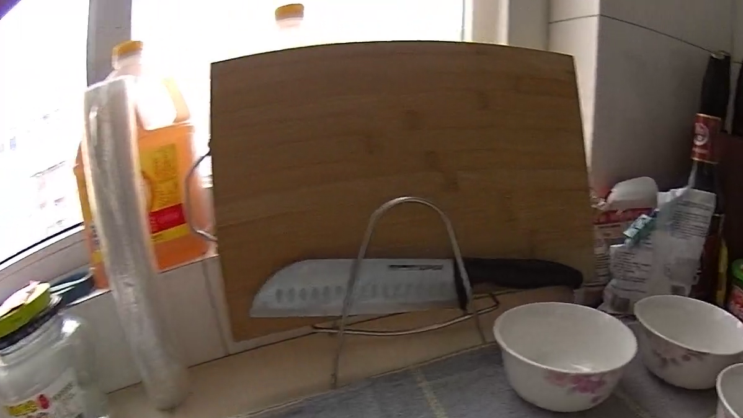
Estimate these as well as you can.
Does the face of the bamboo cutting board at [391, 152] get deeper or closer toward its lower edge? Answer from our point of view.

Closer.

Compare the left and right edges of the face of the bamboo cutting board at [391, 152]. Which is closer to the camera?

Left.

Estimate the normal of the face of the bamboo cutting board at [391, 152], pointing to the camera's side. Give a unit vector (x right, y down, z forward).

(0.17, -0.13, -0.98)

